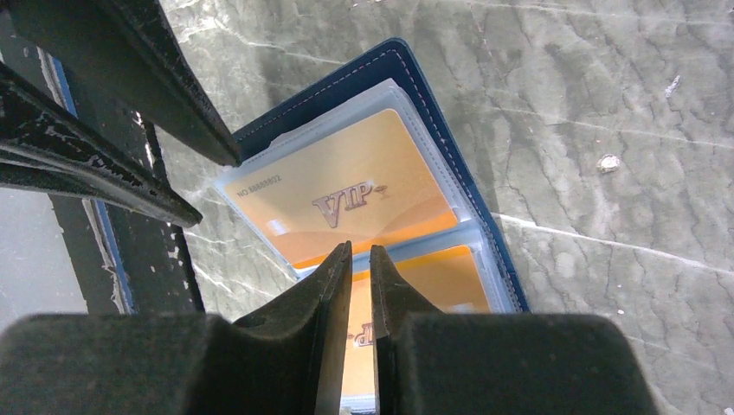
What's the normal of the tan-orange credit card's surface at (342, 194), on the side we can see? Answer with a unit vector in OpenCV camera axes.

(-0.26, 0.52, -0.81)

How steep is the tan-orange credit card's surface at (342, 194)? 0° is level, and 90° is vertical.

20 deg.

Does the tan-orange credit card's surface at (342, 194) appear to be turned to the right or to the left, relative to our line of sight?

Left.

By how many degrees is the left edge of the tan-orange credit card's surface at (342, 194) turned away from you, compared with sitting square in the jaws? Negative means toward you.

14

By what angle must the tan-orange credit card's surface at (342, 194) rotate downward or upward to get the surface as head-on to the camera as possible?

Turn it 31 deg up.

